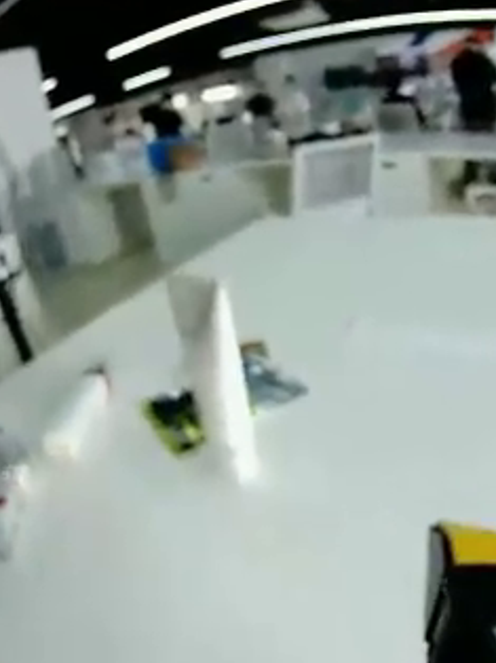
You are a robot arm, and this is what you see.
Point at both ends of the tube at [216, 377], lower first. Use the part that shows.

[238, 484] and [192, 270]

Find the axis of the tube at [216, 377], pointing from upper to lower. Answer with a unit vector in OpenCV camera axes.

x=0.16, y=0.89, z=0.42

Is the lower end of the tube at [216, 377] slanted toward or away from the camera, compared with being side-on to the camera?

away from the camera

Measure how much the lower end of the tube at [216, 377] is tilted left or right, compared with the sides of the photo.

right by 12°

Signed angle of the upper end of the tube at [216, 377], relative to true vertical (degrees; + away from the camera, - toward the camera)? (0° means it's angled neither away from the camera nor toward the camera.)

2

